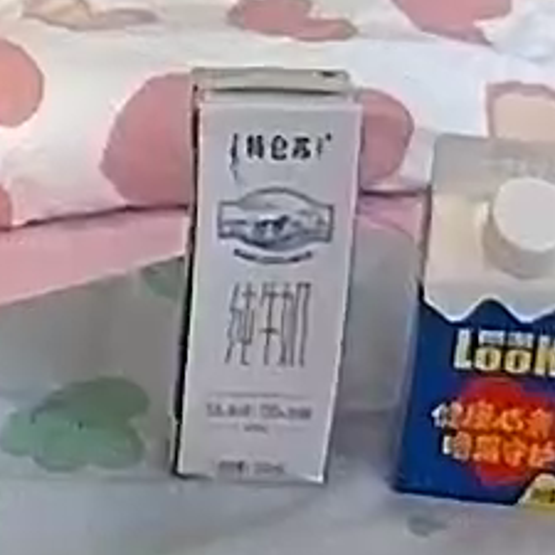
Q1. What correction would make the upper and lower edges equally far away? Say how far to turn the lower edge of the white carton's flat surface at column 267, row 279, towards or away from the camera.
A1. turn it towards the camera by 24°

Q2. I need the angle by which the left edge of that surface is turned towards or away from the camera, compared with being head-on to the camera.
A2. towards by 4°

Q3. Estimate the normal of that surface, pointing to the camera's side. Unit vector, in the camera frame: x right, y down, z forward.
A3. x=0.08, y=0.40, z=-0.91

